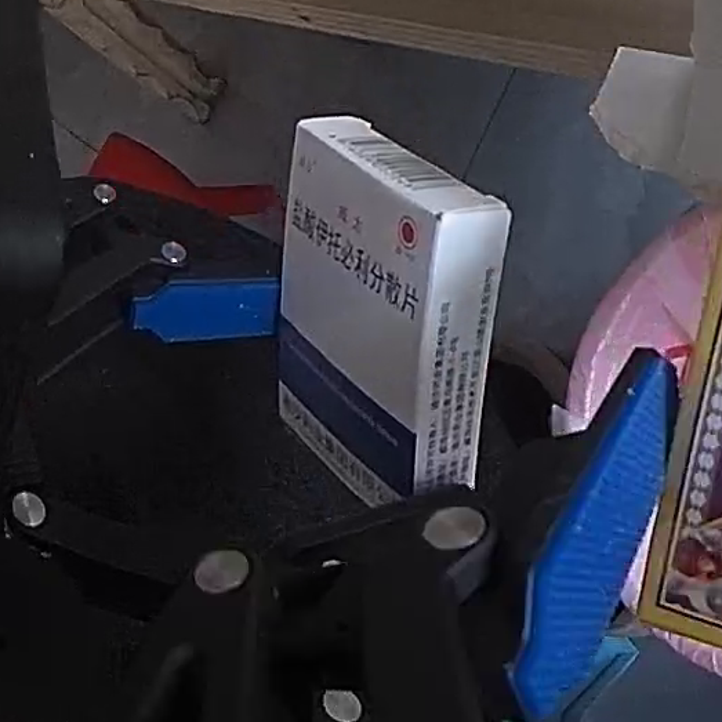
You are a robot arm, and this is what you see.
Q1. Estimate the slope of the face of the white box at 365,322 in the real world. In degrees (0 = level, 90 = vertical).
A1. 28°.

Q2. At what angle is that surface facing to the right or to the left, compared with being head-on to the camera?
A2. 57° left.

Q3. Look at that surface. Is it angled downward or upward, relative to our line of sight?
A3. Down.

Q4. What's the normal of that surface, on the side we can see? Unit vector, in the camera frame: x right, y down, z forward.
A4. x=-0.82, y=0.21, z=-0.53

